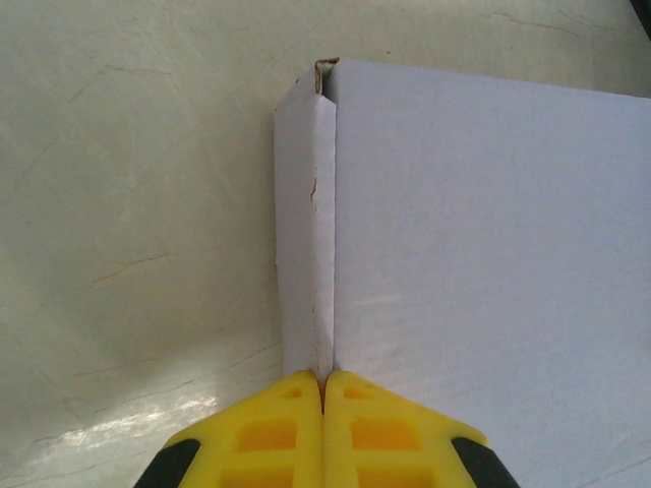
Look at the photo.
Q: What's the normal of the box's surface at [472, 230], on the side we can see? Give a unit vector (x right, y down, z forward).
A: x=0.44, y=0.14, z=-0.89
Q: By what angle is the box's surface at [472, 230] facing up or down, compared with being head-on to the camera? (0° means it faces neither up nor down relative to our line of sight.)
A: down by 9 degrees
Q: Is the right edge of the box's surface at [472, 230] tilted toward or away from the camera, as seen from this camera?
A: away
